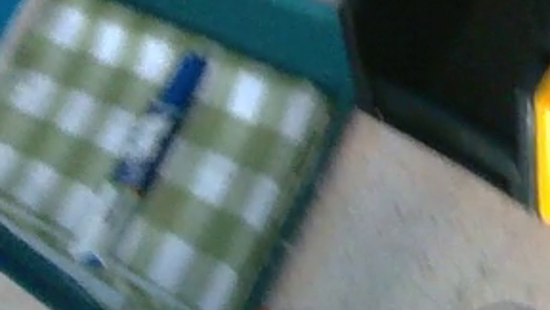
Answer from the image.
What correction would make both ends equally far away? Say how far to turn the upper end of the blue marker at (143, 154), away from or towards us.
turn it 3 deg away from us
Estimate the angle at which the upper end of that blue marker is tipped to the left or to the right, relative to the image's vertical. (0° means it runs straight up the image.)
27 deg right
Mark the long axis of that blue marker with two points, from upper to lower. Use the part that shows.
(195, 54) and (86, 264)
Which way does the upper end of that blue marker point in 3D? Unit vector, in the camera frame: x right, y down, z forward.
x=0.38, y=-0.92, z=0.00
